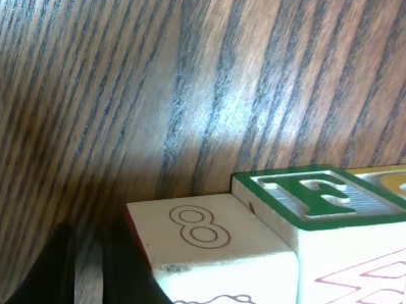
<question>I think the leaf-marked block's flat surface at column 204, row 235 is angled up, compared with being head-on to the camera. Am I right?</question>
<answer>yes</answer>
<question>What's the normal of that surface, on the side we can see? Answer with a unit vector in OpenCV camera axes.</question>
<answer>(0.05, -0.92, -0.39)</answer>
